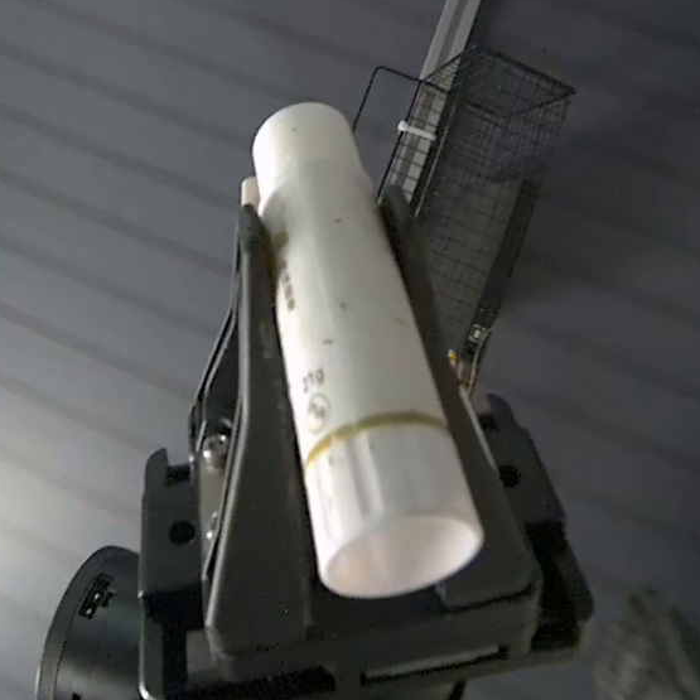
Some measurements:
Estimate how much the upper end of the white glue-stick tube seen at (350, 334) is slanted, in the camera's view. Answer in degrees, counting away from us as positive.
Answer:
37
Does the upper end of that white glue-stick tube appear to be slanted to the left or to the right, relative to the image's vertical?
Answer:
Left.
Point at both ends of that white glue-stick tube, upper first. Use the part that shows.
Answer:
(290, 106) and (416, 590)
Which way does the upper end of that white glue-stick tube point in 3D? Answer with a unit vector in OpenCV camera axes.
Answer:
x=-0.22, y=-0.80, z=0.55
